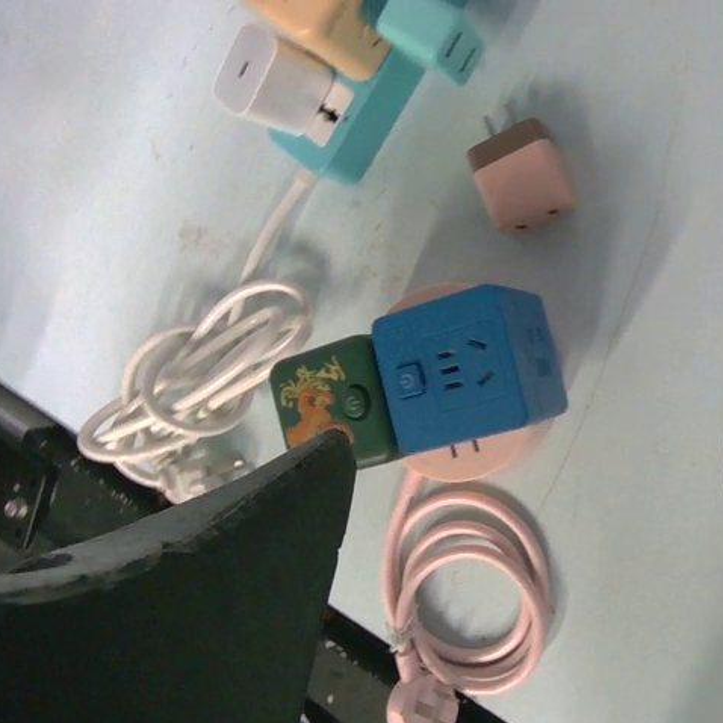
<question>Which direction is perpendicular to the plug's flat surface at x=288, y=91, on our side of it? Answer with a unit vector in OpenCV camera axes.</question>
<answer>x=0.63, y=0.63, z=-0.45</answer>
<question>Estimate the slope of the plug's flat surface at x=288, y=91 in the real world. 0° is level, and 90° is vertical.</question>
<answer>88 deg</answer>
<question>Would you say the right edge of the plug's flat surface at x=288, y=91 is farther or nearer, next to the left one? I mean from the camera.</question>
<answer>Farther</answer>
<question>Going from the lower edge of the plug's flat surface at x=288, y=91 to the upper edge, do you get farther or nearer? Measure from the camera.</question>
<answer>Nearer</answer>
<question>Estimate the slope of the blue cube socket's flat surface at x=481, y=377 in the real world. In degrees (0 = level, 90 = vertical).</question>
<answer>1 deg</answer>
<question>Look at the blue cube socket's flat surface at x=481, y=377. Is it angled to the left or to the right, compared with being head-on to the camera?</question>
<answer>Left</answer>
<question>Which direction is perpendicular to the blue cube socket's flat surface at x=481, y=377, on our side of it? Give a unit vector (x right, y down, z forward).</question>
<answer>x=-0.55, y=0.01, z=-0.84</answer>
